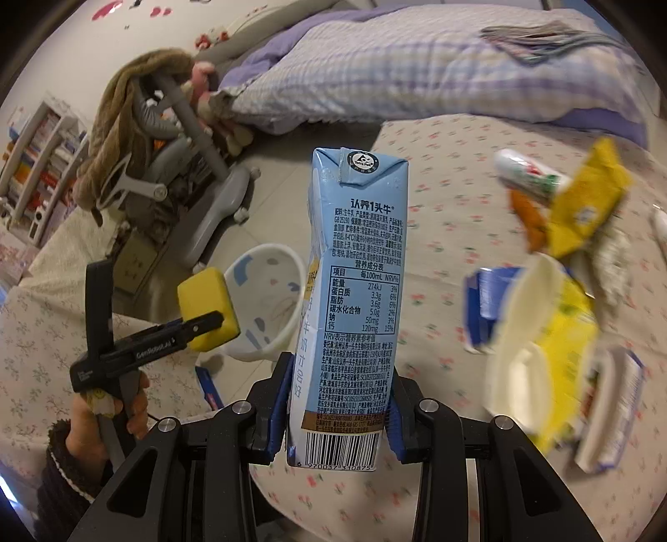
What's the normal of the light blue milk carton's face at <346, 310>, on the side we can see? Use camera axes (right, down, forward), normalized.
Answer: x=0.09, y=-0.06, z=-0.99
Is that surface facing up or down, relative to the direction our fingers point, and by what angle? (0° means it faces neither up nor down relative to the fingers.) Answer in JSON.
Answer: {"direction": "up", "degrees": 13}
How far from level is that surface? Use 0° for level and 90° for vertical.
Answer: 43°.
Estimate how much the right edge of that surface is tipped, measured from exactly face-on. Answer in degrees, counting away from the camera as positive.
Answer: 8
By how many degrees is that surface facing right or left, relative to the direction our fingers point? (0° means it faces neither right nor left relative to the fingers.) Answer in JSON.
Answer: {"direction": "right", "degrees": 5}
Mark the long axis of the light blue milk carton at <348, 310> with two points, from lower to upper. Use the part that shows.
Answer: <327, 471> and <365, 149>
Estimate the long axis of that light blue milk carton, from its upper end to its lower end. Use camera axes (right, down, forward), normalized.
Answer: x=-0.11, y=0.99, z=-0.08
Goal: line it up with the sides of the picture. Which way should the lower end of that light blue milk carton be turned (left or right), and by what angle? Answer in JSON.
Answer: {"turn": "right", "degrees": 7}
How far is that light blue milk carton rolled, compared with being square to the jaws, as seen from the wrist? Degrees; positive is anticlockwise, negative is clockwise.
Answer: -7
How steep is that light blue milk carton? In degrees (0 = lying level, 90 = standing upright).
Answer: 21°.
